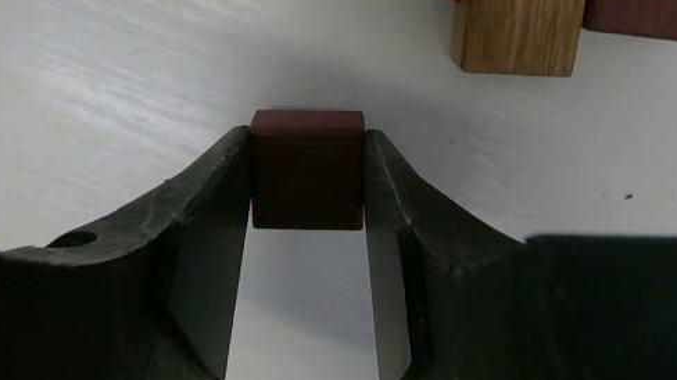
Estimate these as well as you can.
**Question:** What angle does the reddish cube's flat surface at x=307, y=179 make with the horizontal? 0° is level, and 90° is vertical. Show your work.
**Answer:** Normal (right, down, forward): x=0.01, y=0.47, z=-0.88
Up: x=0.03, y=0.46, z=-0.89
Result: 1 degree

